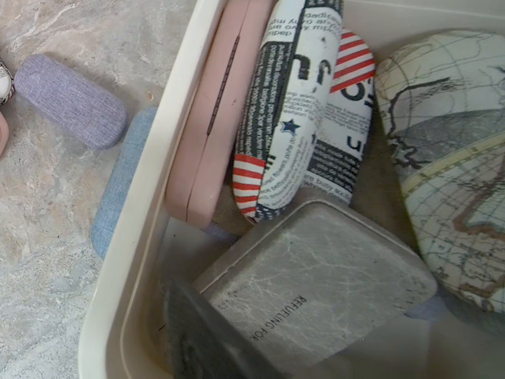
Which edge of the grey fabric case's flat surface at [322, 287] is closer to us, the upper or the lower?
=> The upper edge.
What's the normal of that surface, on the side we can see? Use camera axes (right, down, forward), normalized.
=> [0.13, 0.43, -0.89]
